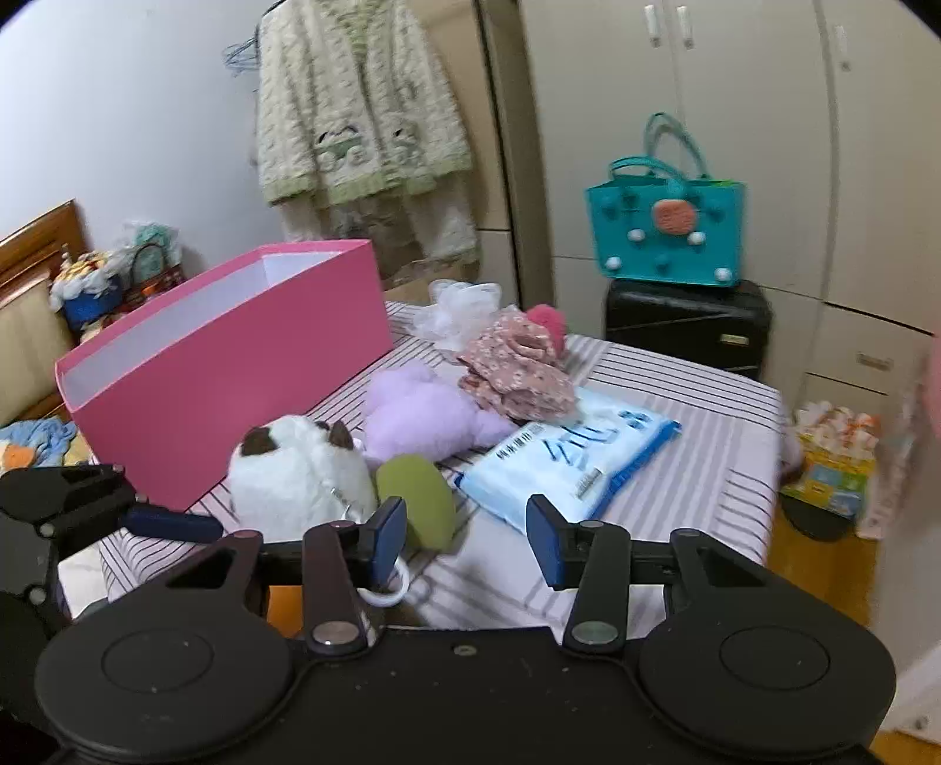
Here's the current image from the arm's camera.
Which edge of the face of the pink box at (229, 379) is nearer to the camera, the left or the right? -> The left edge
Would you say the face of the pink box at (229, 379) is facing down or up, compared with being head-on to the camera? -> Down
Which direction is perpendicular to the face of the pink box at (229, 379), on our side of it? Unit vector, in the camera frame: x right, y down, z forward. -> (0.83, 0.20, -0.51)
